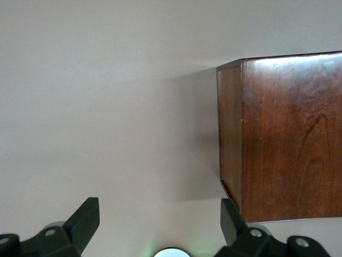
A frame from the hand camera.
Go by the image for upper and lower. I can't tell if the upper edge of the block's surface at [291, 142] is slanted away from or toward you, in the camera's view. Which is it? toward
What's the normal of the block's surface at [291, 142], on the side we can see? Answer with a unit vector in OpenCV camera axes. [-0.01, 0.21, -0.98]
